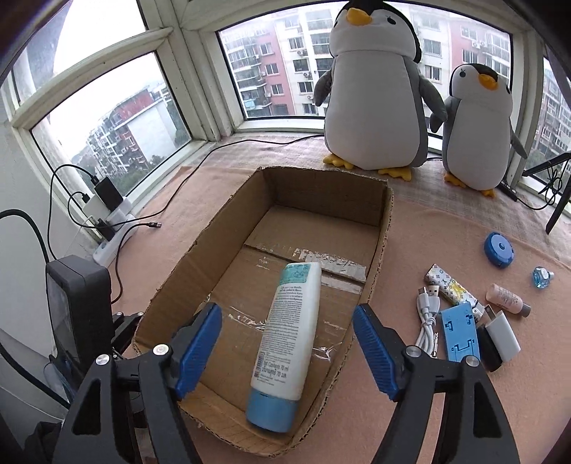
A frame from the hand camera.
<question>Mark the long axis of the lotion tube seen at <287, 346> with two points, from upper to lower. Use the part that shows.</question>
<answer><304, 259> and <267, 430></answer>
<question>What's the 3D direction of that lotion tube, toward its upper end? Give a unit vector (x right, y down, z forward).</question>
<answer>x=0.21, y=-0.80, z=0.56</answer>
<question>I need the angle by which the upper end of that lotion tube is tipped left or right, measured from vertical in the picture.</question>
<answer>Right by 12°</answer>
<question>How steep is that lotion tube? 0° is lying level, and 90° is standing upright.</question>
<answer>4°</answer>
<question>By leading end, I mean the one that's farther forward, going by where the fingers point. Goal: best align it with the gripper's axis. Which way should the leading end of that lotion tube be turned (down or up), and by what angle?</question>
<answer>Turn it down by 44°</answer>
